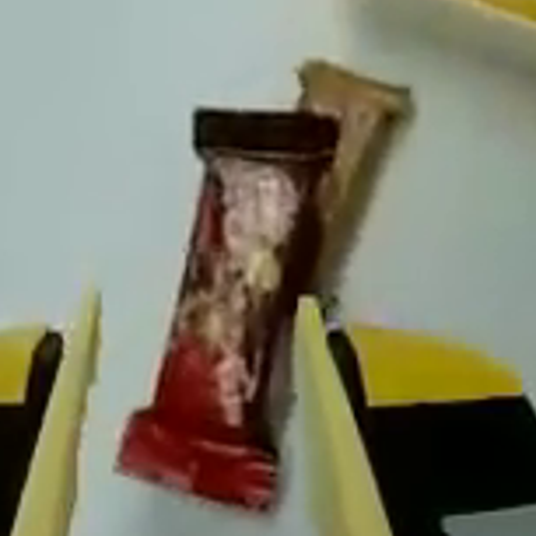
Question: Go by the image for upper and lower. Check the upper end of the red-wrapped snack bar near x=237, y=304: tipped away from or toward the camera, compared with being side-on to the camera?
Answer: away

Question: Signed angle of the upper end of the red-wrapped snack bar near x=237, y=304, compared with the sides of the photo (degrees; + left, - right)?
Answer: -12

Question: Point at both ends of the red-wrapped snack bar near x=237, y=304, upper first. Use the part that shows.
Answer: x=277, y=108 and x=191, y=497

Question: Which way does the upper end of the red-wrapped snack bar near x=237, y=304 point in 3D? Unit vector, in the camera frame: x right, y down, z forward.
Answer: x=0.19, y=-0.96, z=0.19

